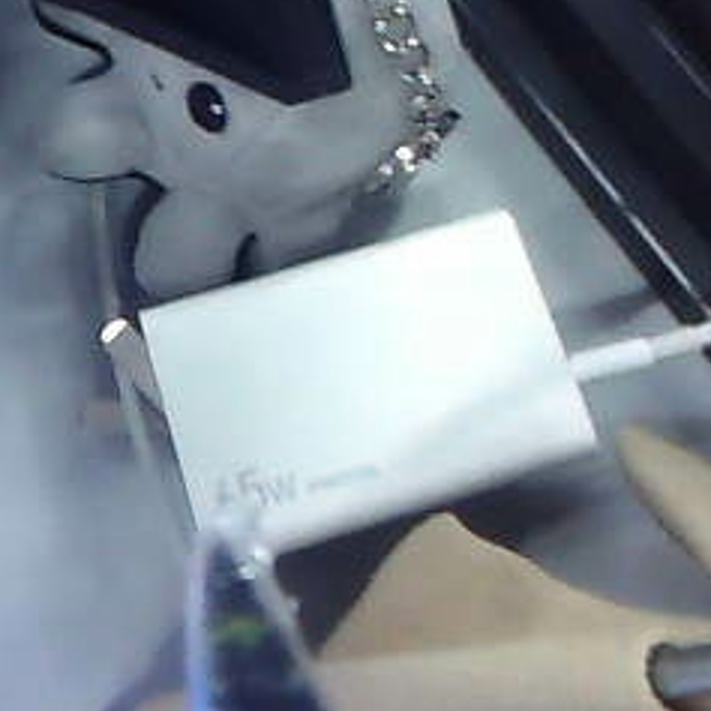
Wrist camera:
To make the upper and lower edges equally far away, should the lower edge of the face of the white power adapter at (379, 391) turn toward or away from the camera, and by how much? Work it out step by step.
Normal (right, down, forward): [0.11, -0.17, -0.98]
Result: turn it 8 deg away from the camera
